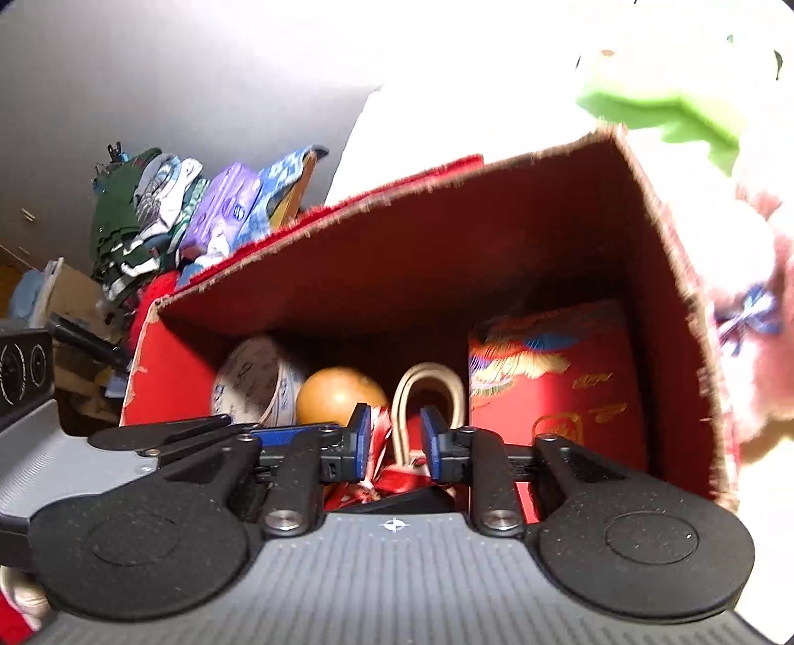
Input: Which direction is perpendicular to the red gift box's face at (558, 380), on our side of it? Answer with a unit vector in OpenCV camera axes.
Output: (-0.47, -0.44, -0.76)
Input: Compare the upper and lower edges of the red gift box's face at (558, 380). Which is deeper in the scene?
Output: the upper edge
